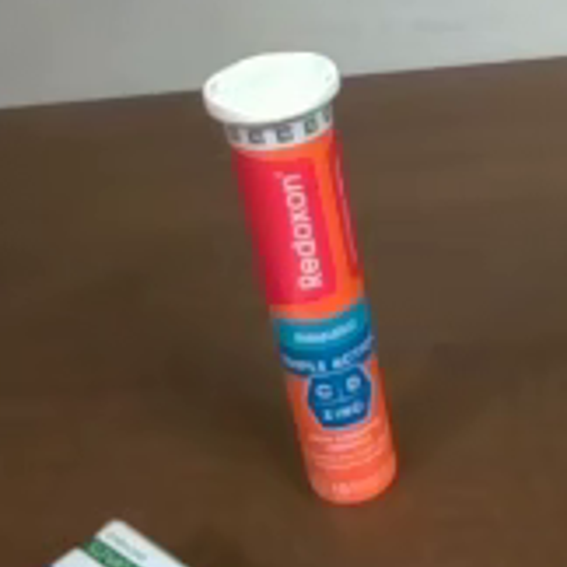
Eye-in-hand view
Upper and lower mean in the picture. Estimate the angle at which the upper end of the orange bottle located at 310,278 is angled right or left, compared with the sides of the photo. 13 degrees left
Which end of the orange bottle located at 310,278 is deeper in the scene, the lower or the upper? lower
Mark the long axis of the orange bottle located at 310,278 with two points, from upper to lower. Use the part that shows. 260,55 and 360,501
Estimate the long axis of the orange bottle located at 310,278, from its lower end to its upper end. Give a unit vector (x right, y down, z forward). x=-0.19, y=-0.79, z=-0.58
